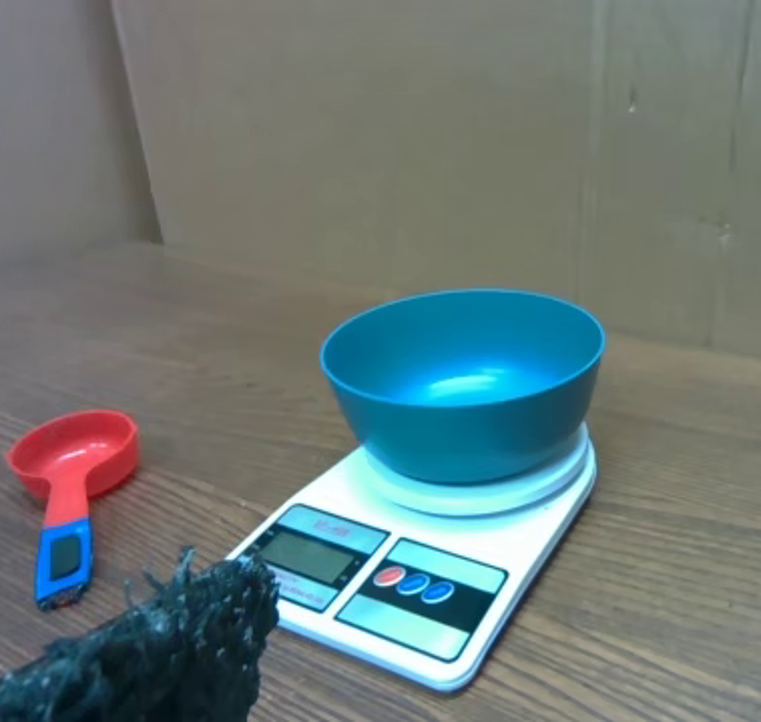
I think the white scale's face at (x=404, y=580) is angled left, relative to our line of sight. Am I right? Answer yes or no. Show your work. Normal (right, down, forward): x=-0.18, y=-0.85, z=-0.49
Result: yes
